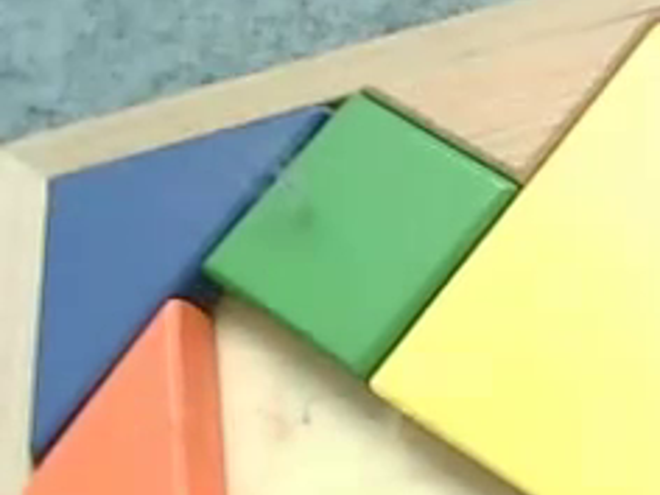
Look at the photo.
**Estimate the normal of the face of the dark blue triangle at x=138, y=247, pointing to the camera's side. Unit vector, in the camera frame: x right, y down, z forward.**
[-0.53, -0.47, -0.70]

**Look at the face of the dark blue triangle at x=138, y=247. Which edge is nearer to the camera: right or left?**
right

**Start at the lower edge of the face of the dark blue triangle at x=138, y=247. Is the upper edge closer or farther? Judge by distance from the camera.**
farther

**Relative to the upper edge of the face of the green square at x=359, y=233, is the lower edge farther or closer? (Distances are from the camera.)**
closer

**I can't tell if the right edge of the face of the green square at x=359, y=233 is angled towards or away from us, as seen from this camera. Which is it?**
towards

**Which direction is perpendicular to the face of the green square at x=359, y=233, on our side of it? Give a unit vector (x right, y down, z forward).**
[-0.52, -0.48, -0.70]

